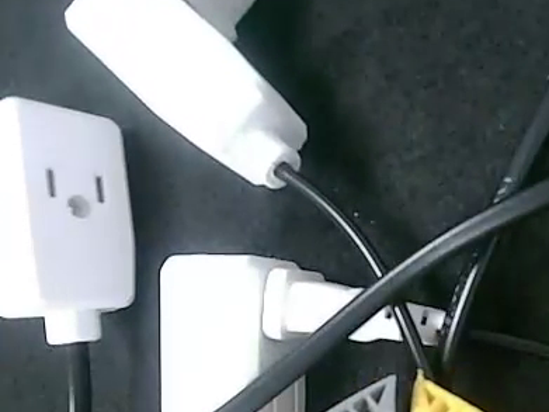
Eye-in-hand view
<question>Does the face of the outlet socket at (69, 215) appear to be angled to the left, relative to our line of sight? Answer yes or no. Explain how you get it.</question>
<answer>Normal (right, down, forward): x=0.65, y=-0.15, z=-0.74
Result: No.</answer>
